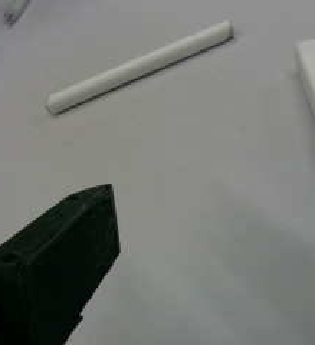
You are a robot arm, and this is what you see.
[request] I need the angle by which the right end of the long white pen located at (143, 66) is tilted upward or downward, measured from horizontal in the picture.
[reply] 23° upward.
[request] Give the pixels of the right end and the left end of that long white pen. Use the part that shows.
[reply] (233, 28) and (46, 107)
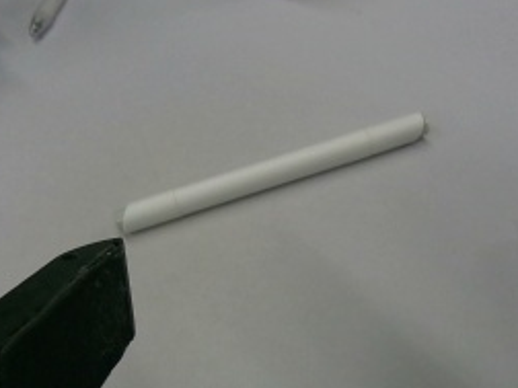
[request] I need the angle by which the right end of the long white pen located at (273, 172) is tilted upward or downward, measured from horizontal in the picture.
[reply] 18° upward.
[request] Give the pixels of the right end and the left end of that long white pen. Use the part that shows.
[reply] (425, 124) and (118, 222)
